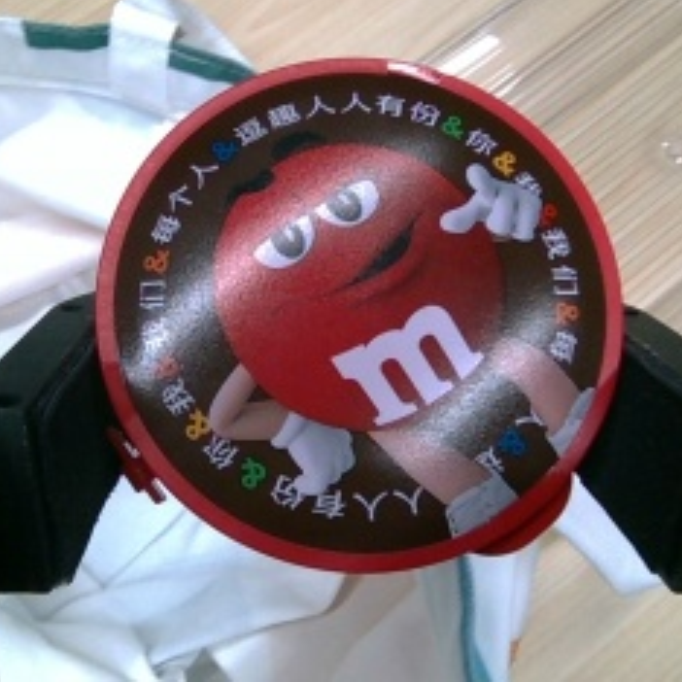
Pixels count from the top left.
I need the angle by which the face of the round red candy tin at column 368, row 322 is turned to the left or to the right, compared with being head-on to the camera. Right by 6 deg
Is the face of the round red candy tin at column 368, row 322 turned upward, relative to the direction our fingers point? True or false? True
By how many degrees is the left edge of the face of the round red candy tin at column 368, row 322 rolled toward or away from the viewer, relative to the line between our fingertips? 0 deg
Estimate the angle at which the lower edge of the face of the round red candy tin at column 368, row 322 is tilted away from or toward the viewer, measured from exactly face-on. Toward by 7 deg
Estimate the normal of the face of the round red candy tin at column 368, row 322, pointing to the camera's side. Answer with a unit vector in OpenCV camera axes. [0.07, -0.09, -0.99]
